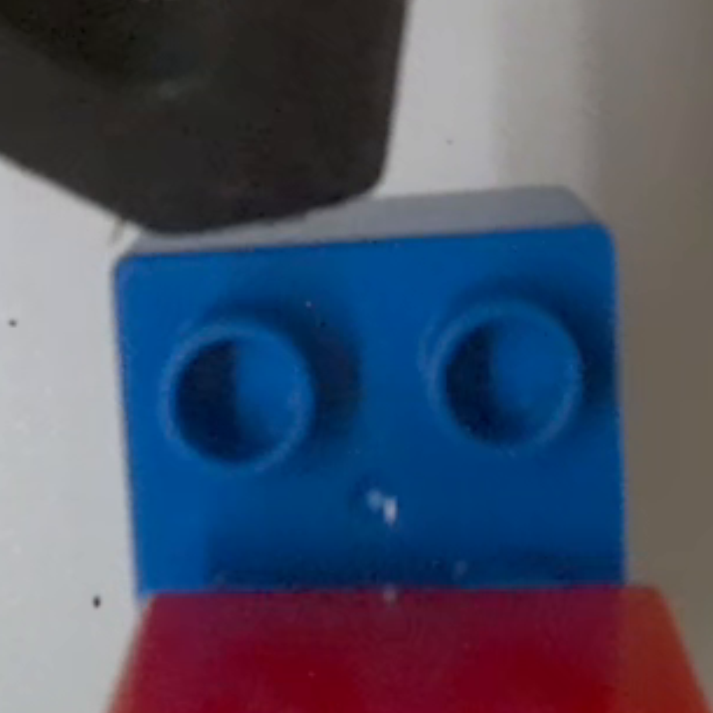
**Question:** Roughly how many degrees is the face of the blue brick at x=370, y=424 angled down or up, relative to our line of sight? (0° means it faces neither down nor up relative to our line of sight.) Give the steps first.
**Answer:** Normal (right, down, forward): (0.02, 0.14, -0.99)
Result: 10 deg down

